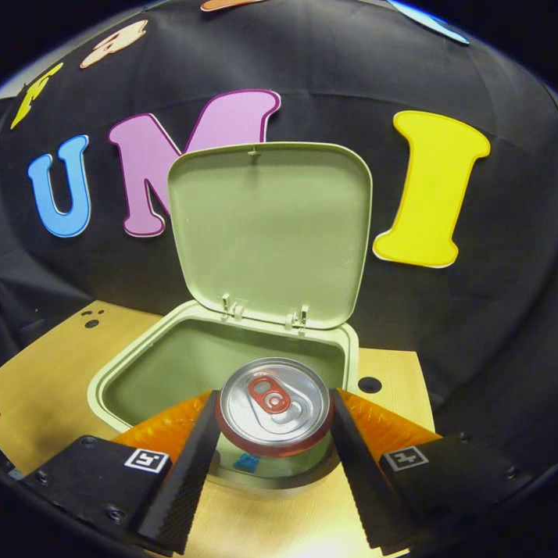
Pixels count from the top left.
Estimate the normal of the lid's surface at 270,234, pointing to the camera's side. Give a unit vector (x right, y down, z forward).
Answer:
x=-0.31, y=0.44, z=-0.84
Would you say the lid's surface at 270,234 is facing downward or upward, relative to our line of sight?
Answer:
Downward
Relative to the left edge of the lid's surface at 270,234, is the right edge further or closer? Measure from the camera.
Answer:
Closer
